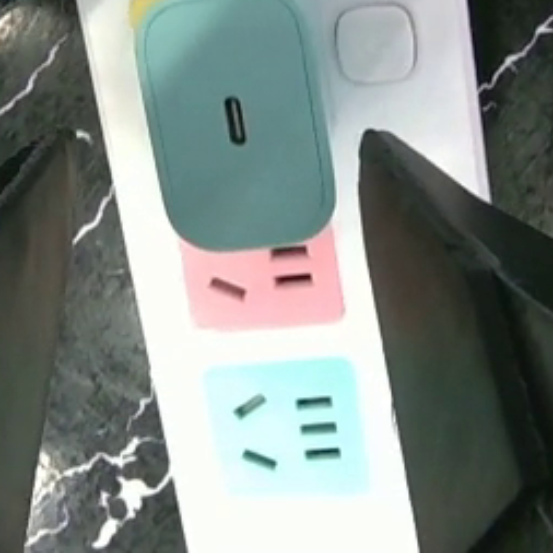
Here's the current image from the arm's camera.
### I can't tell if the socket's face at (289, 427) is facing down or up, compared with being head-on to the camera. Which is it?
Down

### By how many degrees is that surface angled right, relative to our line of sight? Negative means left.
-7

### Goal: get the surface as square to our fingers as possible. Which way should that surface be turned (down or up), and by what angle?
Turn it down by 39 deg

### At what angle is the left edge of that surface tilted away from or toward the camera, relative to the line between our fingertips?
Away by 9 deg

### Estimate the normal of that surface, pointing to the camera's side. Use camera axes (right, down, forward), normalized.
x=-0.11, y=0.44, z=-0.89

